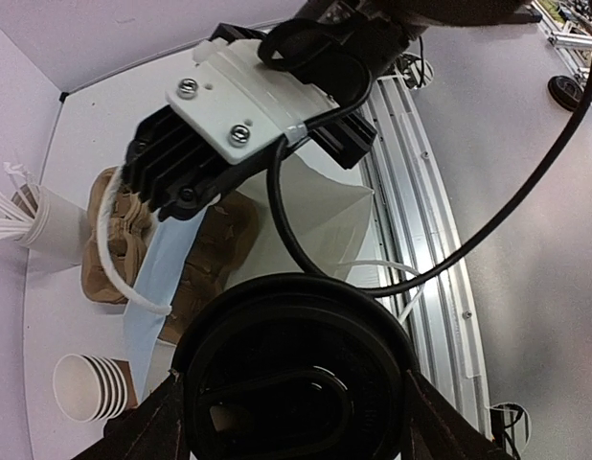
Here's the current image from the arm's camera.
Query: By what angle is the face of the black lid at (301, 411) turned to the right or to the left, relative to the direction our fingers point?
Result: to the left by 2°
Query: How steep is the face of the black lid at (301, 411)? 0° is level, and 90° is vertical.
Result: 10°
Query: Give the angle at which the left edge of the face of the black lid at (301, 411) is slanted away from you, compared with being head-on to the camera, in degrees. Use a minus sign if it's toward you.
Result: 1
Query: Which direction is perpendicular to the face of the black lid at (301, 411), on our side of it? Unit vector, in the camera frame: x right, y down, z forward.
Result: x=-0.03, y=-0.19, z=-0.98
